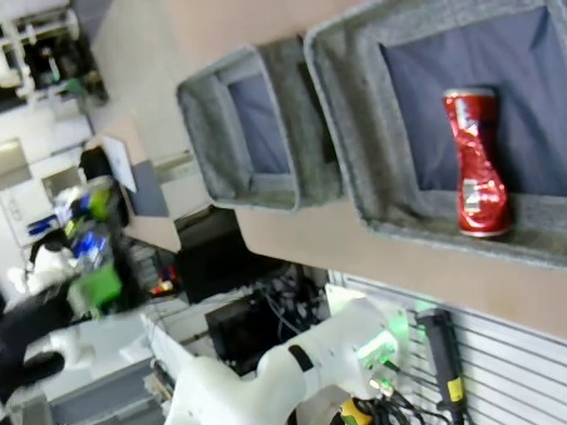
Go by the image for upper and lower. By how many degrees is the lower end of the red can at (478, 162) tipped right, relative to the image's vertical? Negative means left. 5
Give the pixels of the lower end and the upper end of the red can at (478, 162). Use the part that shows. (482, 236) and (469, 88)
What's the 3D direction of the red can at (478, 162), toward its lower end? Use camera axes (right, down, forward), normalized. [0.11, 0.99, 0.12]
